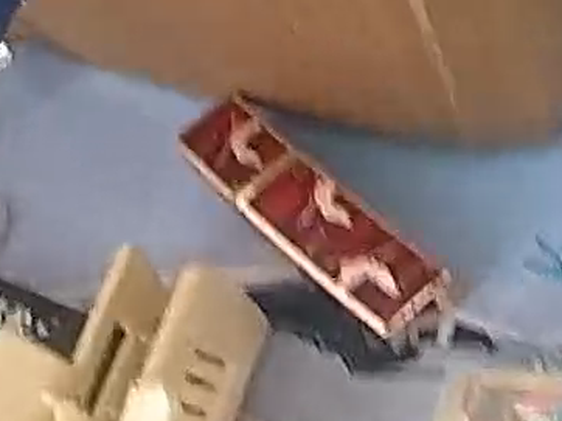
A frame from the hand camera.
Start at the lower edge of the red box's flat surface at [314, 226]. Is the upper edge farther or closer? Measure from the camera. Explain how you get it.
Normal (right, down, forward): (-0.28, -0.37, -0.89)
Result: Farther.
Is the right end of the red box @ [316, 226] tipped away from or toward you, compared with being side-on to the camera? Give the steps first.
Ends: right [438, 330]; left [201, 115]
Axis, left to right (right, down, forward): (0.62, 0.64, -0.46)
Result: Toward.
